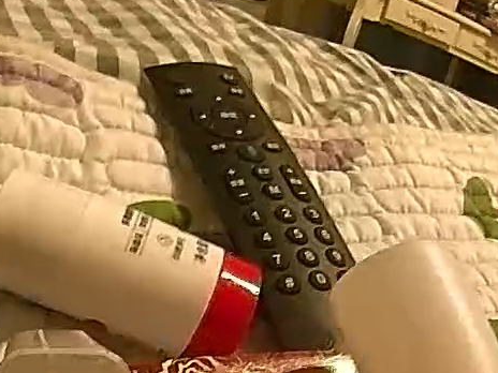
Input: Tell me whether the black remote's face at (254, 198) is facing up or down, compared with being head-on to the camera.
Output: up
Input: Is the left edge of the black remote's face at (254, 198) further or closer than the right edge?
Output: closer
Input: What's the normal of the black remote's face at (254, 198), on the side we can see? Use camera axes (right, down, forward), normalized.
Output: x=0.21, y=-0.70, z=-0.69
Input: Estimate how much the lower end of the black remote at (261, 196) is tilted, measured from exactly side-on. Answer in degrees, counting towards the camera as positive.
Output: 39
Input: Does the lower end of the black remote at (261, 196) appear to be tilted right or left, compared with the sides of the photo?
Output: right
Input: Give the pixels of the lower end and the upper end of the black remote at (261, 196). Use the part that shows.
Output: (335, 346) and (173, 53)
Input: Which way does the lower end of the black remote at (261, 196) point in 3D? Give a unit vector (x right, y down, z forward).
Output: x=0.37, y=0.71, z=-0.61
